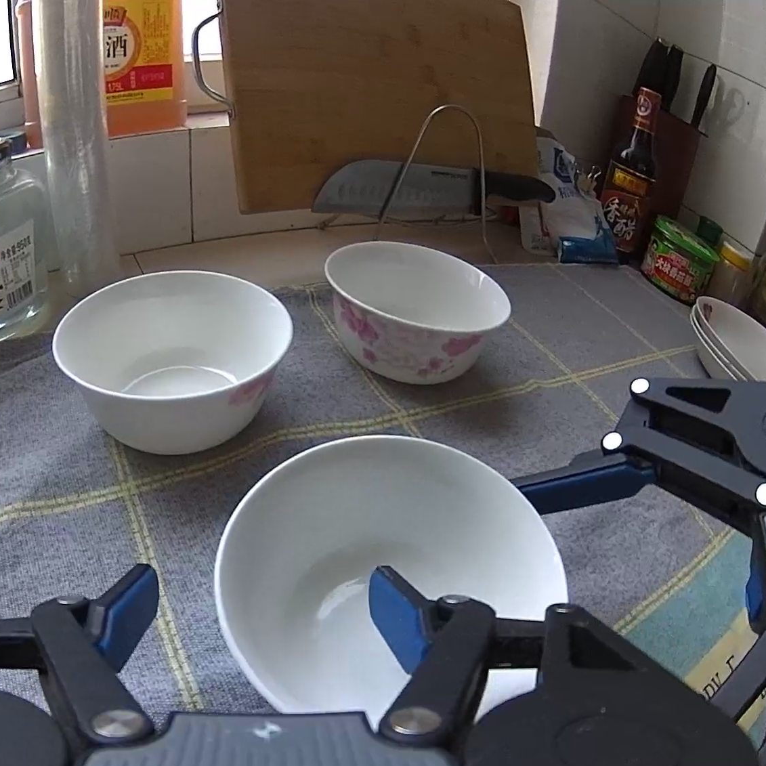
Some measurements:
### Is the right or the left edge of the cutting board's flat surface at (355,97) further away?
The right edge

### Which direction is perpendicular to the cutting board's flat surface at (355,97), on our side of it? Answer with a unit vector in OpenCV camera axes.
(0.61, 0.29, -0.73)

